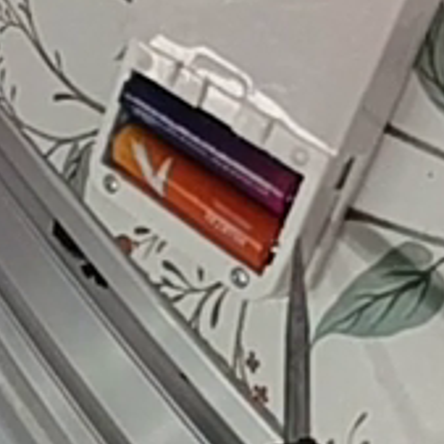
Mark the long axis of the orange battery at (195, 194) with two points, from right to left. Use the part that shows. (276, 251) and (114, 136)
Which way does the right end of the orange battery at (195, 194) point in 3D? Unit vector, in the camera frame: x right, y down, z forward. (0.70, 0.50, -0.51)
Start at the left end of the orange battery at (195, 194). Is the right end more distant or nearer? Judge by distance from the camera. Nearer
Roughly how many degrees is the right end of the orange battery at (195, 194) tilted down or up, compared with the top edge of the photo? Down by 35°
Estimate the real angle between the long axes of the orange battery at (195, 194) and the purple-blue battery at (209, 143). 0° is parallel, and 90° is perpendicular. 1°
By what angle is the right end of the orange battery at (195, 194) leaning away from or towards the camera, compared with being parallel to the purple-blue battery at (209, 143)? Away by 1°
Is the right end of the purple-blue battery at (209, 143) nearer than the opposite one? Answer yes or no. Yes
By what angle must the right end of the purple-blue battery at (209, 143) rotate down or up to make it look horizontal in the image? Turn it up by 33°
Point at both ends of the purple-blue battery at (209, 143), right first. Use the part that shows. (295, 199) and (122, 88)
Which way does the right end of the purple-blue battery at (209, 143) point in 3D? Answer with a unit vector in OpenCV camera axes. (0.70, 0.49, -0.52)
